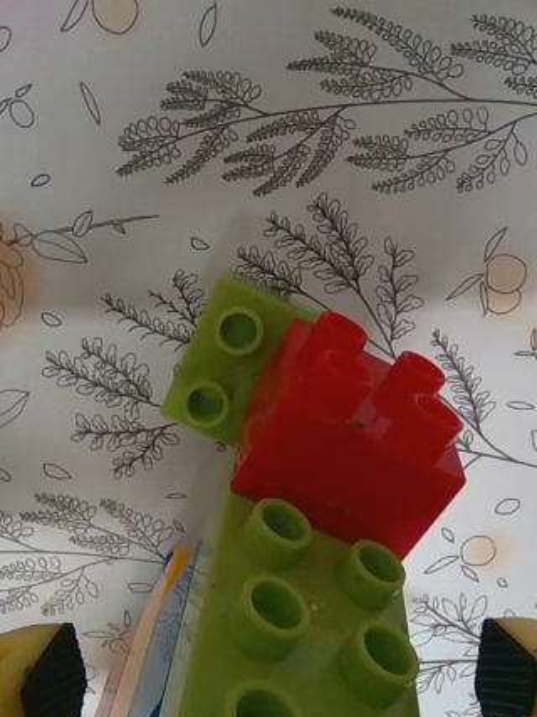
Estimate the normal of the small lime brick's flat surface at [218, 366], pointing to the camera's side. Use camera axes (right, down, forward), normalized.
[-0.04, 0.10, -0.99]
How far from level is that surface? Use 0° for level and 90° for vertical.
8°.
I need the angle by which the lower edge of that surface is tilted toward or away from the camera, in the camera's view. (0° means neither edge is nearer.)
6° away.
